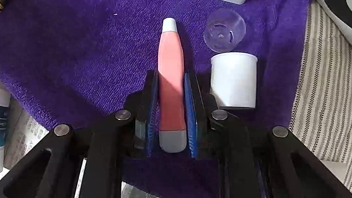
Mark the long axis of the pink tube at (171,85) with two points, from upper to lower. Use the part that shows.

(169,17) and (173,153)

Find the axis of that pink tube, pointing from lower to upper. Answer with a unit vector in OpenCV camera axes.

[-0.03, -0.99, 0.11]

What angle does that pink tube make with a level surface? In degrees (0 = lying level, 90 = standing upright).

2 degrees

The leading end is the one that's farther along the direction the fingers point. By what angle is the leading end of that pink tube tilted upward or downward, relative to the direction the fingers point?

48 degrees upward

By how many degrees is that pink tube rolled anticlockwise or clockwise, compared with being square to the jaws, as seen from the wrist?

2 degrees anticlockwise

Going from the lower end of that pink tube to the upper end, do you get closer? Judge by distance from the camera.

No

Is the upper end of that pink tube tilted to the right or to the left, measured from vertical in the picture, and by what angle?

2 degrees to the left

